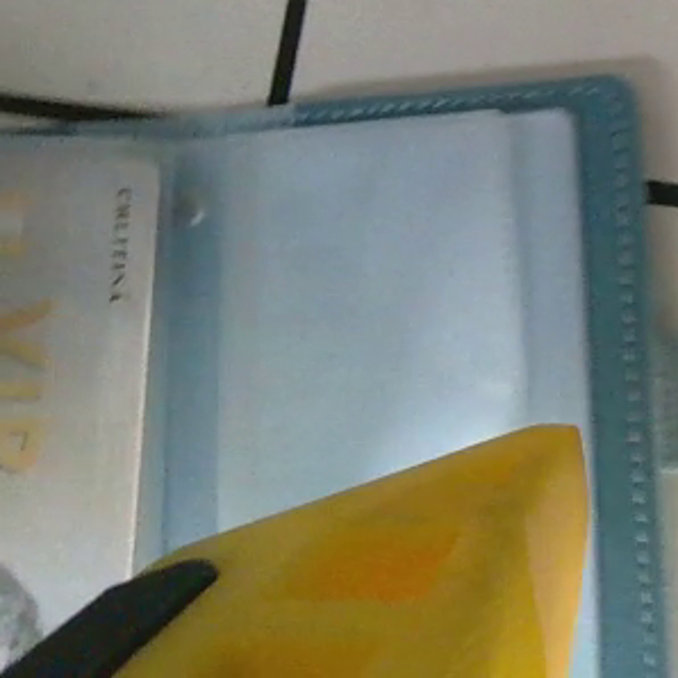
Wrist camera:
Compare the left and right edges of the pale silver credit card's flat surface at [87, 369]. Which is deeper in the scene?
Left
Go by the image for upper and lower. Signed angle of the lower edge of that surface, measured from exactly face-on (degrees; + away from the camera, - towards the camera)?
5
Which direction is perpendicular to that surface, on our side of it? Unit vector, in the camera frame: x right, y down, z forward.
(-0.51, 0.07, -0.86)
